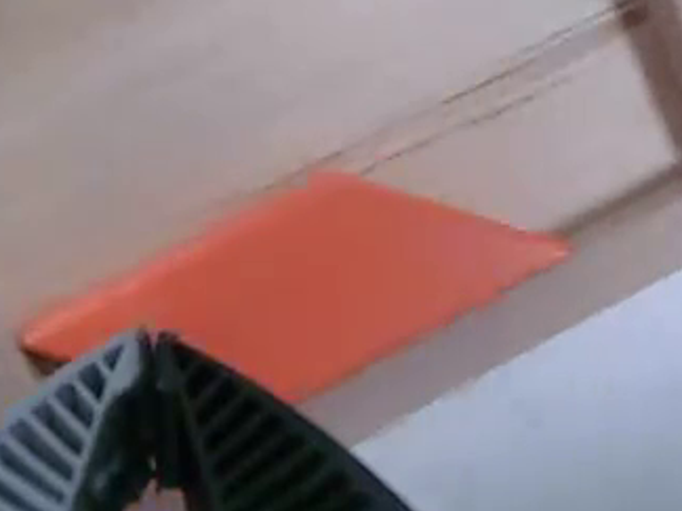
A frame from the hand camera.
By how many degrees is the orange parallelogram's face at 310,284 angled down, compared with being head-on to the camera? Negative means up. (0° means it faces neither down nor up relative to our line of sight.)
11

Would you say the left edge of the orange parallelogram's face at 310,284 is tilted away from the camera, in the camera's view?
No.

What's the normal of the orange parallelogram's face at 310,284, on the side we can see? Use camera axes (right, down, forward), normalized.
(0.19, 0.15, -0.97)

